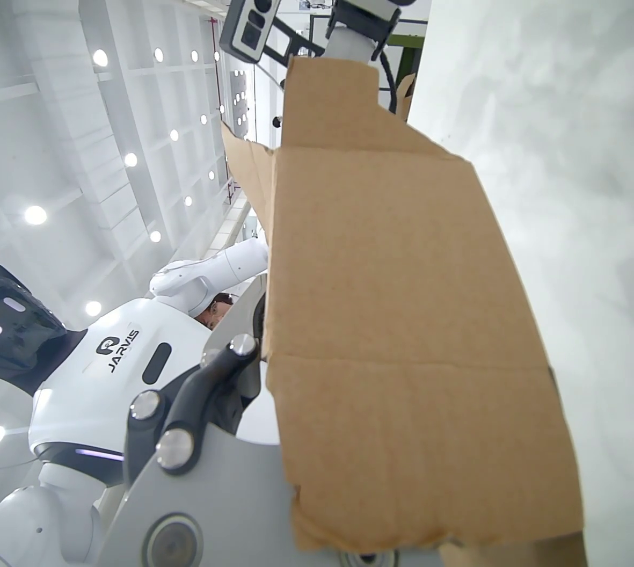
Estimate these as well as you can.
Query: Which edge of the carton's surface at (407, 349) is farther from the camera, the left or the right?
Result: The right edge
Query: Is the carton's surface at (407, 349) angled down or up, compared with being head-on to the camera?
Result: Up
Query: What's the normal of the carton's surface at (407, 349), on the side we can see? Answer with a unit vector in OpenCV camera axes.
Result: (0.13, -0.42, -0.90)
